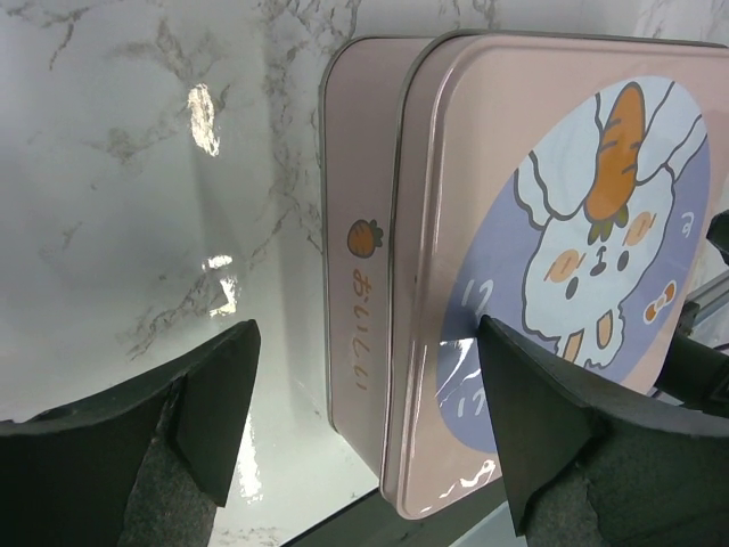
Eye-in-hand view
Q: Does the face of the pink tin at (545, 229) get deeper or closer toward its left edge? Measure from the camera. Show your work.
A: Normal (right, down, forward): x=0.51, y=0.38, z=-0.77
Result: closer
